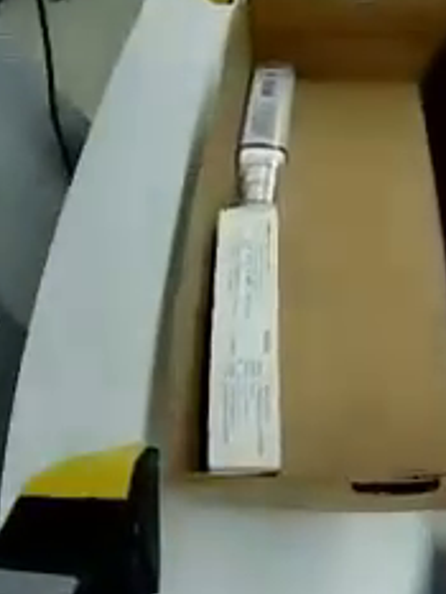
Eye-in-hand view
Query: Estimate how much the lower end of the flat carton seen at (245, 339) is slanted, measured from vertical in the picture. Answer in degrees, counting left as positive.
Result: 2
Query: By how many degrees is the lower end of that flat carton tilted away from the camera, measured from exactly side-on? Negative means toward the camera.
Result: -23
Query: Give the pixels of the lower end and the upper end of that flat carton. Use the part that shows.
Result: (243, 473) and (251, 204)
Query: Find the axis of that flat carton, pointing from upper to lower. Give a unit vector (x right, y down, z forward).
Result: [-0.06, 0.90, -0.44]
